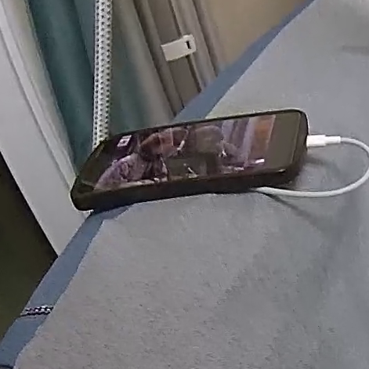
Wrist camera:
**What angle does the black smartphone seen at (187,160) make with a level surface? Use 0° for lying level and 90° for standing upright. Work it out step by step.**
Ends: right (308,145); left (69,182)
Axis, left to right (right, down, forward): x=0.94, y=-0.11, z=-0.31
Up: x=-0.39, y=-0.80, z=-0.45
Result: 8°

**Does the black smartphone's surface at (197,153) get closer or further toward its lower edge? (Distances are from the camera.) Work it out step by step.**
Normal (right, down, forward): x=-0.27, y=-0.80, z=-0.54
Result: closer

